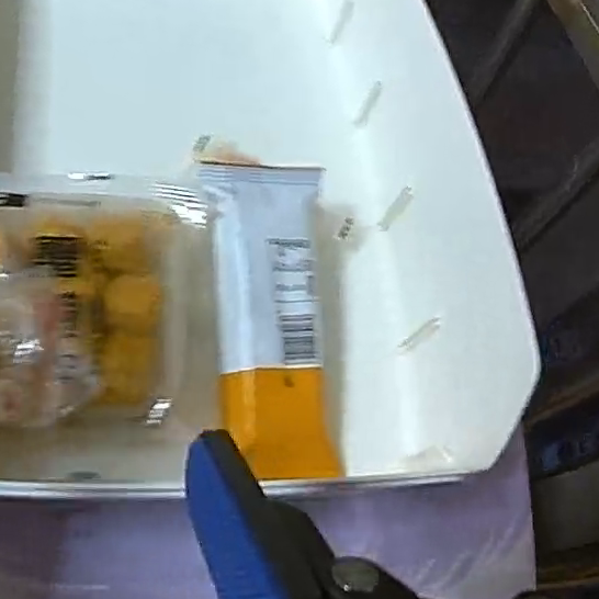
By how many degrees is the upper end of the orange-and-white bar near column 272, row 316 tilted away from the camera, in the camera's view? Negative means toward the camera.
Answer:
13
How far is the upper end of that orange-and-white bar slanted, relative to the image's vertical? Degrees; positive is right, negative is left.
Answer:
-3
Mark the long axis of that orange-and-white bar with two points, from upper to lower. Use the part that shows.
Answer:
column 257, row 152 and column 277, row 480
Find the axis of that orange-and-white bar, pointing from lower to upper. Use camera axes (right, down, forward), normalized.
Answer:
(-0.08, -0.97, 0.23)
